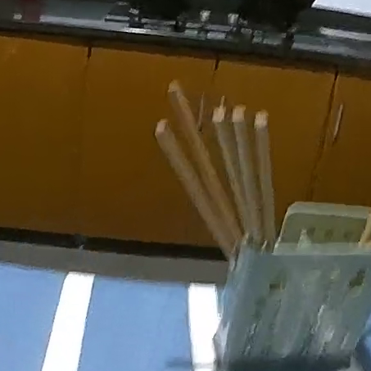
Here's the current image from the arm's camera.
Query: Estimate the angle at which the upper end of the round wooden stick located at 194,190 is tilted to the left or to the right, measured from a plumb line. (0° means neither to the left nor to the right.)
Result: 27° to the left
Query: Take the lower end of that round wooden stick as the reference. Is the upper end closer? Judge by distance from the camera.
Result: yes
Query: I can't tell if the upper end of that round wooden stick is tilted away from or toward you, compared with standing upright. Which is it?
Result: toward me
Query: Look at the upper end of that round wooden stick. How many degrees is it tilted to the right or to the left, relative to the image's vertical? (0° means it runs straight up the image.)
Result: 29° to the left
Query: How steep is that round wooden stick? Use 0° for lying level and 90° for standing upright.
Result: 53°
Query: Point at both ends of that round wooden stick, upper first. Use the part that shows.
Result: 156,122 and 232,258
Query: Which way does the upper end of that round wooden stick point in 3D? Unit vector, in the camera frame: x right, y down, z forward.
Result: [-0.35, -0.61, -0.71]
